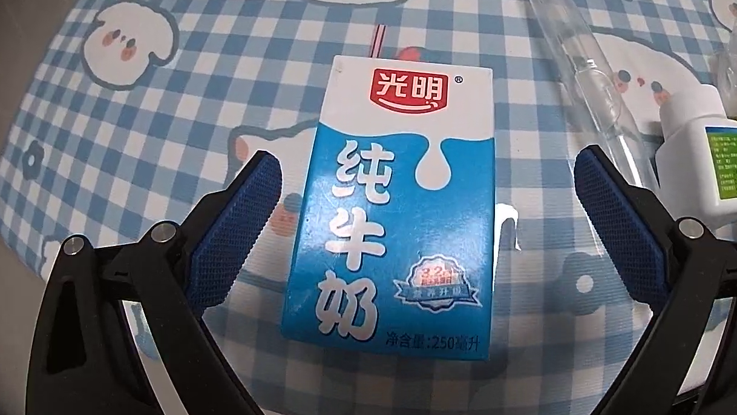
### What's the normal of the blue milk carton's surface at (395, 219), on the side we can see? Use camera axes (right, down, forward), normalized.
(-0.10, -0.24, -0.97)

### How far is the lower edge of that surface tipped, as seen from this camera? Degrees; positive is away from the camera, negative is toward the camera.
-12

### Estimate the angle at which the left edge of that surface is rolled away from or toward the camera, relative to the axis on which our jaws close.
2 deg toward the camera

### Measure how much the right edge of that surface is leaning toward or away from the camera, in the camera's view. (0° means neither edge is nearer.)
2 deg toward the camera

